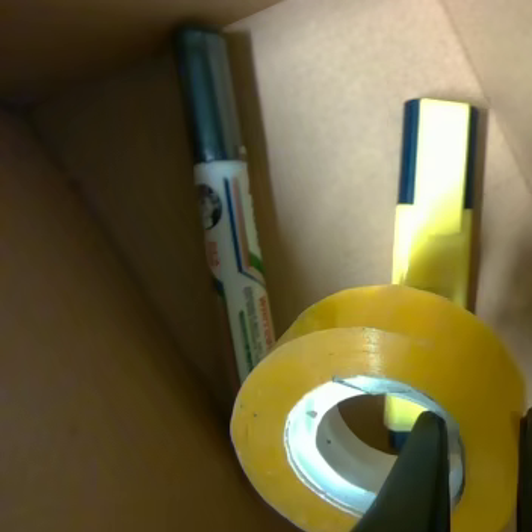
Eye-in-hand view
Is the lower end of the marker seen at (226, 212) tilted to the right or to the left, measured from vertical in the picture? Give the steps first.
Ends: lower (257, 376); upper (193, 27)
Result: To the right
